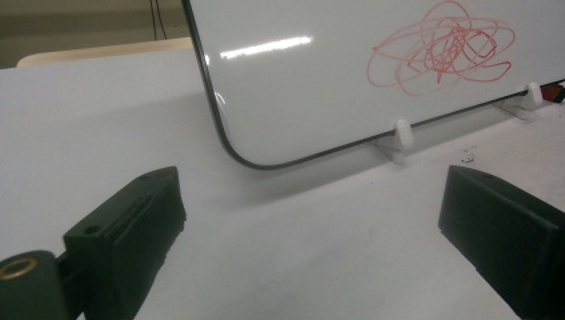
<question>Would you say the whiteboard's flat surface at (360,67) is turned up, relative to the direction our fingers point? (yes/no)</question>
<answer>Yes.</answer>
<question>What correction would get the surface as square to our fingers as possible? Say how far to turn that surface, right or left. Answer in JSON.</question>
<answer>{"turn": "left", "degrees": 22}</answer>
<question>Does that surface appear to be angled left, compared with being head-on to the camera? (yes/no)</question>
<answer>No.</answer>
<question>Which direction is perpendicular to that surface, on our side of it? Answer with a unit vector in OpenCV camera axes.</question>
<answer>x=0.36, y=-0.01, z=-0.93</answer>
